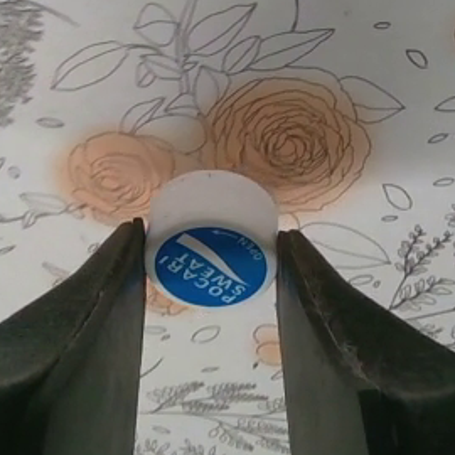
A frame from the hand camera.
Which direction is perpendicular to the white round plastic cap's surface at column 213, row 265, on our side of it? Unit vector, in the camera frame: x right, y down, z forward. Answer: [0.03, 0.61, -0.79]
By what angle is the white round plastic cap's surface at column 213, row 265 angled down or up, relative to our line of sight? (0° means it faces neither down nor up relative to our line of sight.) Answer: Down by 41°
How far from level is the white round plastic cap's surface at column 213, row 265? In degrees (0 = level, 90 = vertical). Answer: 6°
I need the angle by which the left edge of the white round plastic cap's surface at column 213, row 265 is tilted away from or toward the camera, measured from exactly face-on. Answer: Toward by 1°
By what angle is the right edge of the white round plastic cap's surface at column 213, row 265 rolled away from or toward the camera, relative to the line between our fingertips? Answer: Away by 1°
